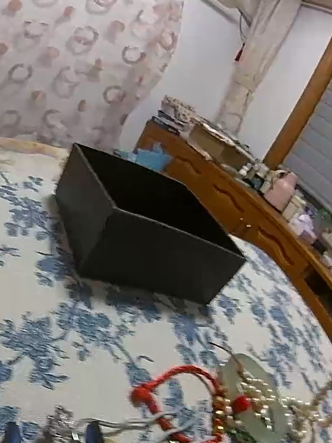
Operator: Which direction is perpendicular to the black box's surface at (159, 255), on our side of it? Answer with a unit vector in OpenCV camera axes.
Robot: x=0.35, y=0.56, z=-0.75
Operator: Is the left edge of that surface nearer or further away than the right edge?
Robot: Nearer.
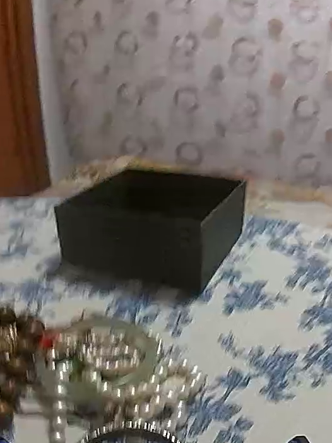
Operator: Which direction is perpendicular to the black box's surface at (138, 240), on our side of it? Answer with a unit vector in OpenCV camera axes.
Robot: x=-0.40, y=0.38, z=-0.83
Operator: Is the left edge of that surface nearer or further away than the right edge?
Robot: Further away.
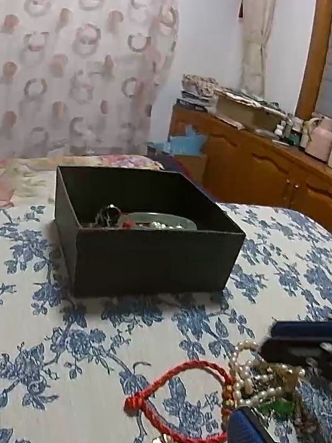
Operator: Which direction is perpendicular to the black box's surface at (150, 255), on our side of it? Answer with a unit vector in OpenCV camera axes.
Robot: x=0.35, y=0.49, z=-0.80
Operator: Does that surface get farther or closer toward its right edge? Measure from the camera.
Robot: Farther.
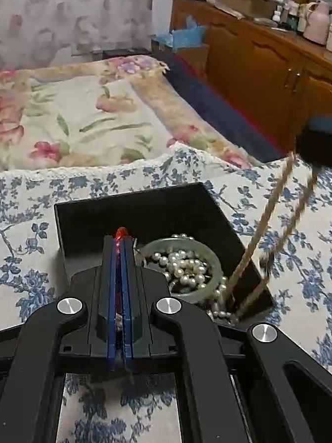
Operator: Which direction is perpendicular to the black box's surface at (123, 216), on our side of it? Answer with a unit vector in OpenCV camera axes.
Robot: x=0.39, y=0.60, z=-0.70
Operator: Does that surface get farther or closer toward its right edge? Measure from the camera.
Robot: Farther.
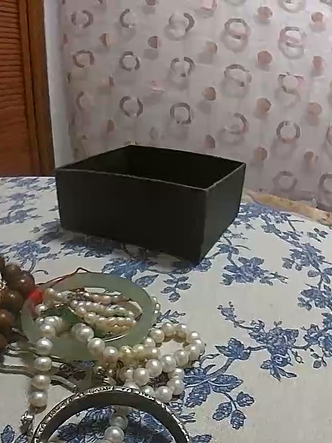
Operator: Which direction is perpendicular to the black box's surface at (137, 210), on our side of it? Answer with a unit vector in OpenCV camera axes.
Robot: x=-0.41, y=0.34, z=-0.85
